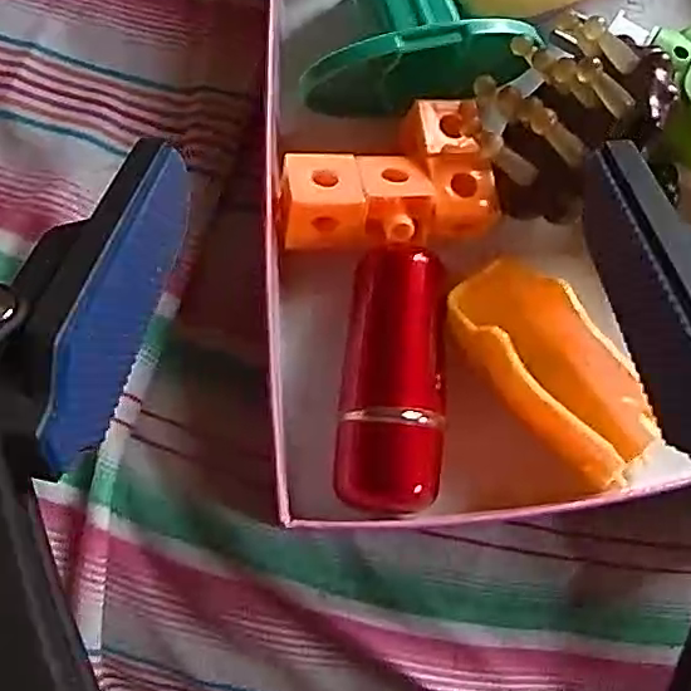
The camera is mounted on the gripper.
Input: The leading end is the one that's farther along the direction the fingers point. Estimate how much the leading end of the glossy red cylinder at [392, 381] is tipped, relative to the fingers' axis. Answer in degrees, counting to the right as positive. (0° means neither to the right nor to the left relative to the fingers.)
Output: 3
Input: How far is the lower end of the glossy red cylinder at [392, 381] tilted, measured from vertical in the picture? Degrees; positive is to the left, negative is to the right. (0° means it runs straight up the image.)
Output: 3
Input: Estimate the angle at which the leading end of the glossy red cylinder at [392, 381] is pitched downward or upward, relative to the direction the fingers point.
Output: 28° up
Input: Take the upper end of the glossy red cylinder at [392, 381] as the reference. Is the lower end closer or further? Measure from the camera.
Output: closer
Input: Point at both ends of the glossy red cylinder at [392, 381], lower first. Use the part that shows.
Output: [386, 513] and [398, 247]
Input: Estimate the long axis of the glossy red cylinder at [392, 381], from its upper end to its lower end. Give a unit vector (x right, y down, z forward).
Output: x=-0.07, y=0.95, z=-0.29
